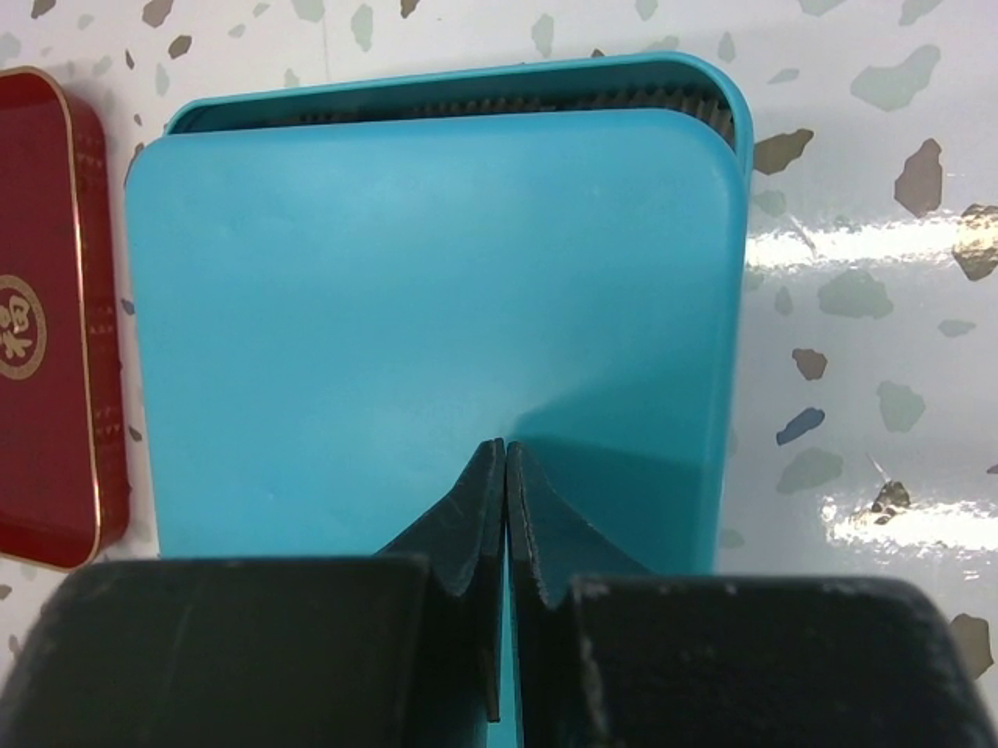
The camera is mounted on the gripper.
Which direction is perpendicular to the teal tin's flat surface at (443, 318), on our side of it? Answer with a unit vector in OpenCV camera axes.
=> x=-0.37, y=0.14, z=-0.92
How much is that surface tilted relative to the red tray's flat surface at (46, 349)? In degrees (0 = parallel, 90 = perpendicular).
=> 3 degrees.
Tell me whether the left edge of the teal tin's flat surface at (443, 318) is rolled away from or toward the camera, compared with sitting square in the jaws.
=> Away.
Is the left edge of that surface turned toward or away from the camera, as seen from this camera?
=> Away.
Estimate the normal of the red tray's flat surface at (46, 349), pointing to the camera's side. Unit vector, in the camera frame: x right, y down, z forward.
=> x=-0.39, y=0.10, z=-0.92
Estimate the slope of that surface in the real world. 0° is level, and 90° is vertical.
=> 0 degrees.
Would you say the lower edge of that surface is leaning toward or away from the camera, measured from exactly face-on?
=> Away.
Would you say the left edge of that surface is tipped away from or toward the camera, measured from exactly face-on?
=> Away.
